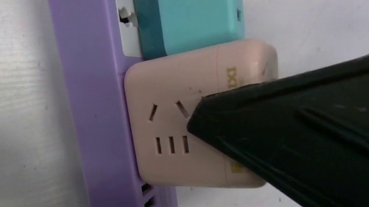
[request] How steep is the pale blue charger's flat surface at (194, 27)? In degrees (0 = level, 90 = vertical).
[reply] 52 degrees.
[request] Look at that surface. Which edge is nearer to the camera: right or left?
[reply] Right.
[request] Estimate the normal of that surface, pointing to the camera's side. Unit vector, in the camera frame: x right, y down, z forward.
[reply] x=-0.27, y=0.04, z=-0.96
